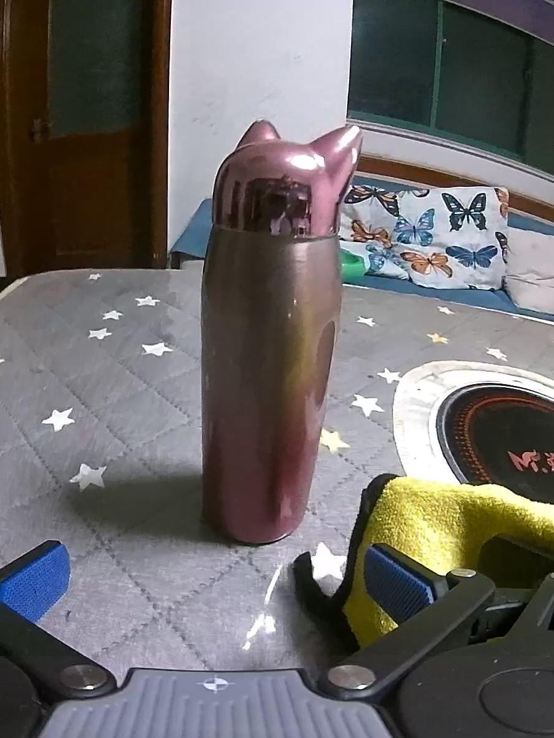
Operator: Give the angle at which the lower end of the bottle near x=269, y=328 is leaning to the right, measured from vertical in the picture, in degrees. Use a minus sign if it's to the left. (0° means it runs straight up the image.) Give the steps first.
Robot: Ends: lower x=247, y=543; upper x=284, y=116
Result: -5
